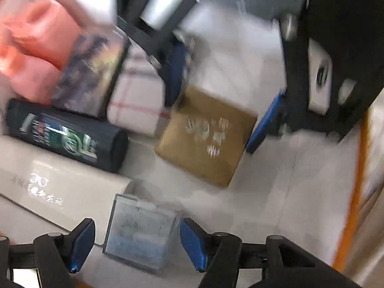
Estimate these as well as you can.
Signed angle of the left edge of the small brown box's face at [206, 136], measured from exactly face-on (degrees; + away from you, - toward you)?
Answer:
0
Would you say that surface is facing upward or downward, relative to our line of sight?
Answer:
up
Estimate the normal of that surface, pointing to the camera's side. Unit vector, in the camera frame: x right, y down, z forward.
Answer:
(-0.06, -0.12, -0.99)
